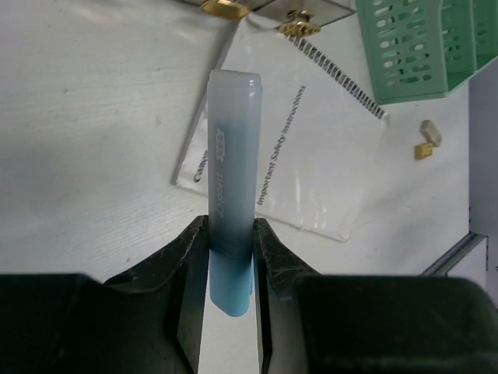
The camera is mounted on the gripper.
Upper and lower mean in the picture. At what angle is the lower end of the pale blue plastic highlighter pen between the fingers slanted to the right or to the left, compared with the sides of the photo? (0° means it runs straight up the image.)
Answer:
2 degrees to the left
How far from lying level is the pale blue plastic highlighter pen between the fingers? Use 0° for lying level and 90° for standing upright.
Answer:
14 degrees
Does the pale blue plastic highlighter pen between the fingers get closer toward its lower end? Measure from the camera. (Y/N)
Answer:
N
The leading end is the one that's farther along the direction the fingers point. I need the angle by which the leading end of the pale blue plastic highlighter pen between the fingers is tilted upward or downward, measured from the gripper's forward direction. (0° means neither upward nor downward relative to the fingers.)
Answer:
63 degrees upward
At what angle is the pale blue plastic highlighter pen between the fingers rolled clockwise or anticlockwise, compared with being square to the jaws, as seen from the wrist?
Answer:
3 degrees clockwise
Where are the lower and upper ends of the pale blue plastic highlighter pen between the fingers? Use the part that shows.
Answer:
(228, 315) and (237, 70)
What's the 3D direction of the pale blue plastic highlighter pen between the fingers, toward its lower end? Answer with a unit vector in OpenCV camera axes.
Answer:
x=-0.05, y=0.92, z=0.39
